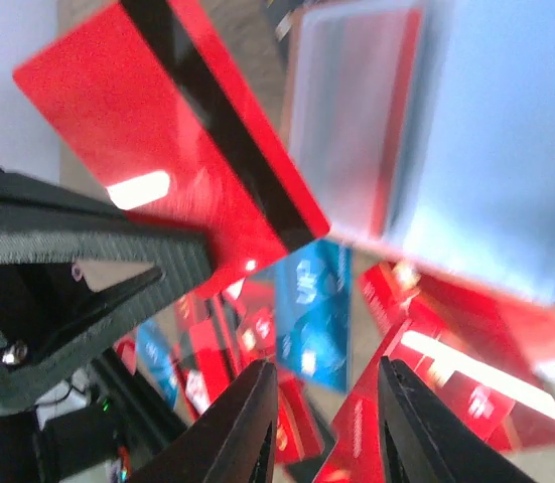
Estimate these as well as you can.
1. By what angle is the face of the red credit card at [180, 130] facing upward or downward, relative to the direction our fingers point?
1° up
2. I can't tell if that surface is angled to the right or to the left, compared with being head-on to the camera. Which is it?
Left
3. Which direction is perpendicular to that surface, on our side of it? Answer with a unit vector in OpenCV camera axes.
(-0.08, 0.41, -0.91)
